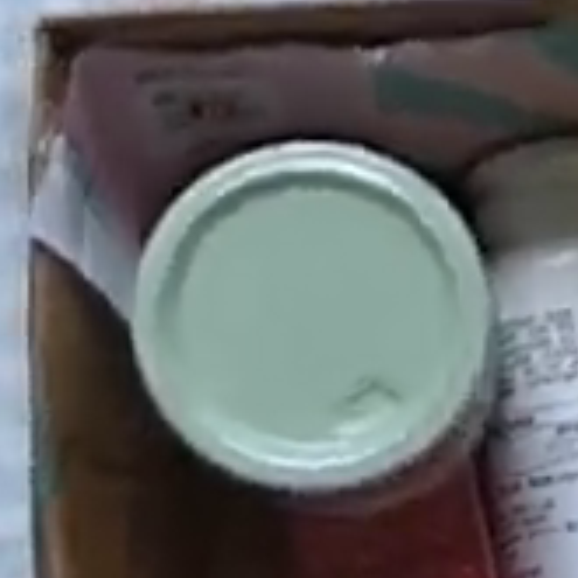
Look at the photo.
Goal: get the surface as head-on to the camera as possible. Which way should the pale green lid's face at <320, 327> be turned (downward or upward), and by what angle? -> turn it 13° down
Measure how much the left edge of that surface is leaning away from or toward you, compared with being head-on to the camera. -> 6° away
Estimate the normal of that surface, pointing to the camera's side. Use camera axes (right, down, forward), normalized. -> [-0.11, -0.25, -0.96]
